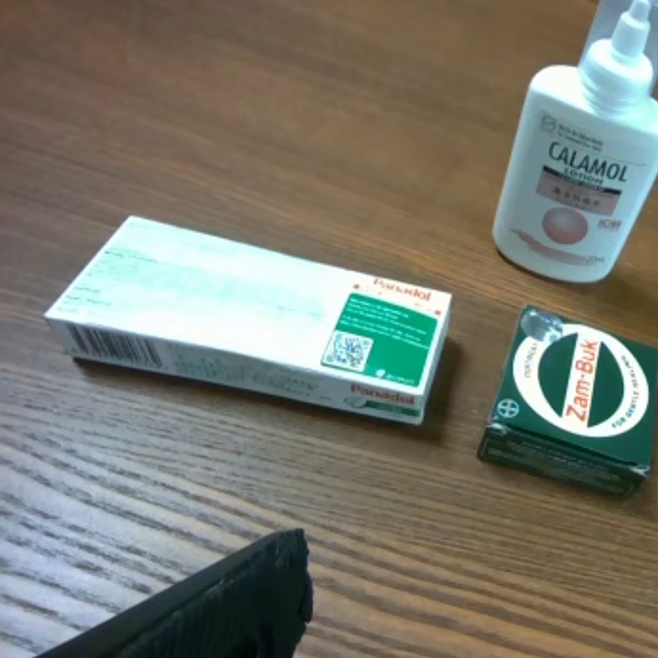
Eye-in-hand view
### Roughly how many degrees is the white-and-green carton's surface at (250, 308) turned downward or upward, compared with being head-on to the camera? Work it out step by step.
Normal (right, down, forward): [-0.06, -0.61, -0.79]
Result: 39 degrees up

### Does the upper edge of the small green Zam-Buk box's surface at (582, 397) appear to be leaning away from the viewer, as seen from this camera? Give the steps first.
Normal (right, down, forward): [0.01, -0.65, -0.76]
Result: yes

